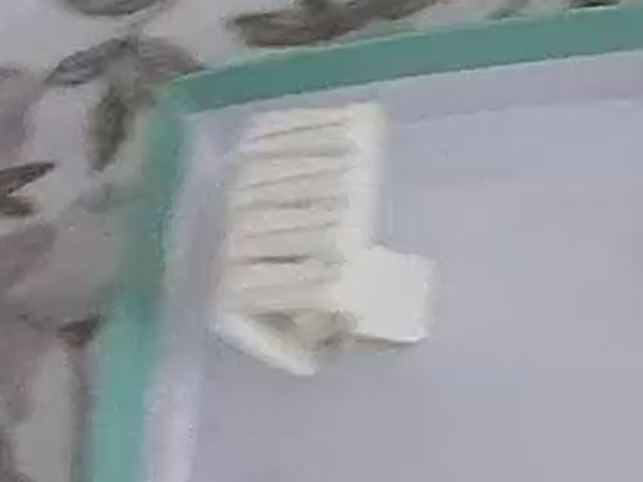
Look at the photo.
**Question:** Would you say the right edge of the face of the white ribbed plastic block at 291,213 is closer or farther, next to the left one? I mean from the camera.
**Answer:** Closer.

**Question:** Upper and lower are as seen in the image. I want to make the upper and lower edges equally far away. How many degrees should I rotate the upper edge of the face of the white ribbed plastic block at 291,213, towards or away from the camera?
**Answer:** Turn it towards the camera by 33°.

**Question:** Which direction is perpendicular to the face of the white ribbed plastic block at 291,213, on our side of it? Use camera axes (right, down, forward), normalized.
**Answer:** x=-0.32, y=-0.50, z=-0.81

